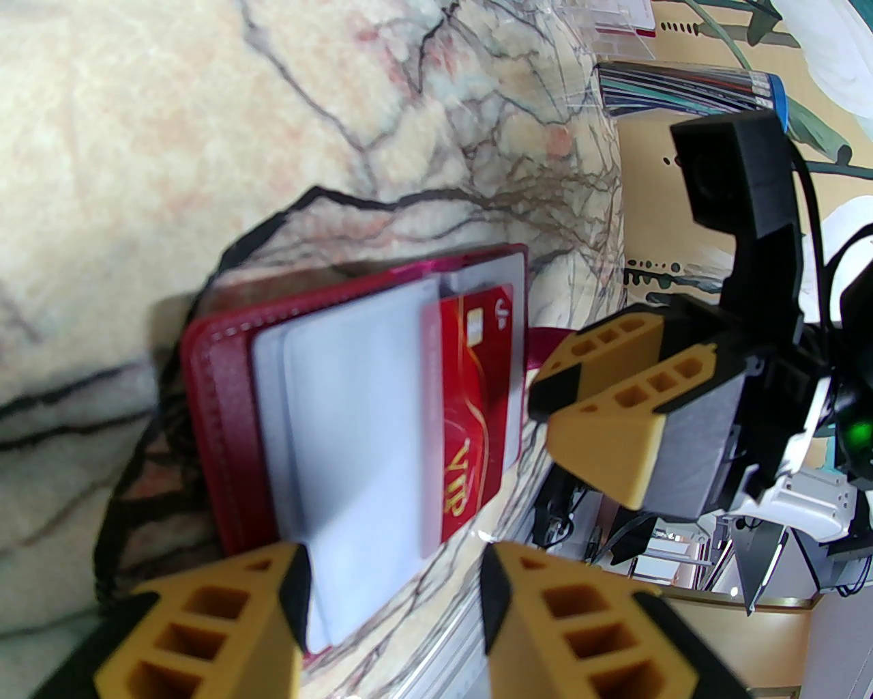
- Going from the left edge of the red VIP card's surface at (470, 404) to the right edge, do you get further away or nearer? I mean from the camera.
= Further away.
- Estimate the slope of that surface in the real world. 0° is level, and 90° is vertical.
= 2 degrees.
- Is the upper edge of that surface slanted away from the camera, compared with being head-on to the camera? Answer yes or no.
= No.
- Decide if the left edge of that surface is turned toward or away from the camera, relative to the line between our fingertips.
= Toward the camera.
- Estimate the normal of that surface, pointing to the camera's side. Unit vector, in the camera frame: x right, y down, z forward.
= [0.84, 0.14, -0.52]
